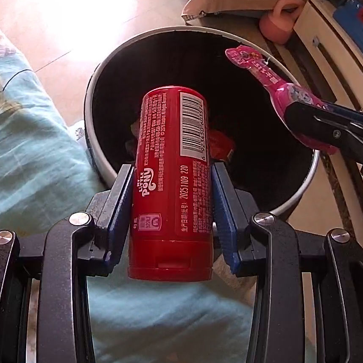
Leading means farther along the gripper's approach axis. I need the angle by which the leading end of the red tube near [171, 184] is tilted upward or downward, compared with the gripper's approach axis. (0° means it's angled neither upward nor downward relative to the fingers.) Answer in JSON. {"direction": "up", "degrees": 40}
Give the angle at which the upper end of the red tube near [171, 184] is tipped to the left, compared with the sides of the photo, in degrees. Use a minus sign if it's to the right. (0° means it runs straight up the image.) -3
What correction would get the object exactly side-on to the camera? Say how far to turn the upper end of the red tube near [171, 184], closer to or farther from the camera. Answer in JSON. {"turn": "closer", "degrees": 20}
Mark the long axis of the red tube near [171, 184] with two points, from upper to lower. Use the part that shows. [176, 86] and [167, 282]
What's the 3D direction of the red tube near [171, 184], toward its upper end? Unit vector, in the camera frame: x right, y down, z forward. (0.03, -0.95, 0.31)
